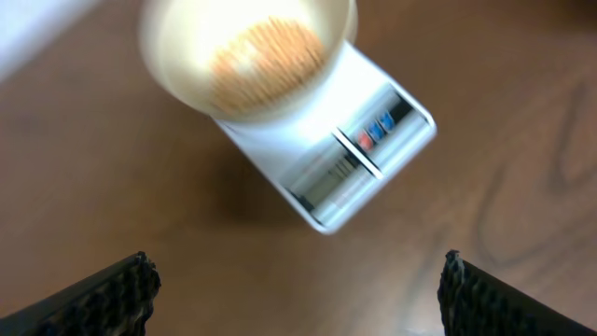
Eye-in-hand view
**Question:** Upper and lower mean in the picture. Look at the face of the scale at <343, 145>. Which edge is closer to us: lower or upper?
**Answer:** lower

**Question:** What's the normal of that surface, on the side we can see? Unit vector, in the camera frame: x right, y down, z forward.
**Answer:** [-0.07, -0.21, -0.98]

